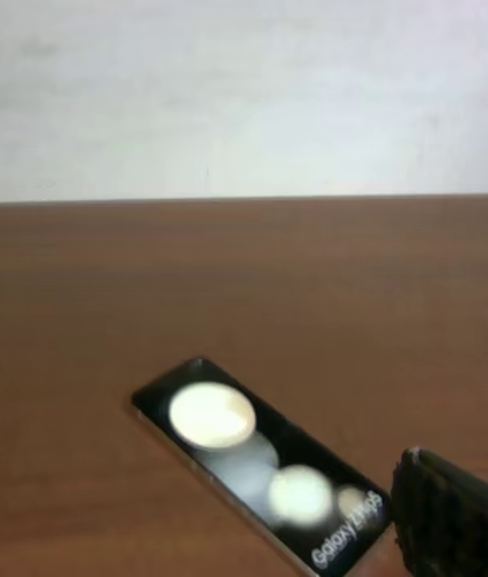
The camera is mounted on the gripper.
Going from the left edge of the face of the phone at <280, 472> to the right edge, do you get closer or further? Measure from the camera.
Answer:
further
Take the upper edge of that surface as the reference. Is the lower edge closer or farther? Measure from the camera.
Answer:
closer
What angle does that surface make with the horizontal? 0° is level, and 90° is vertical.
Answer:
2 degrees
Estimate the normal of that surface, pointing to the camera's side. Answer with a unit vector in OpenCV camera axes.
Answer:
(0.11, -0.81, -0.57)
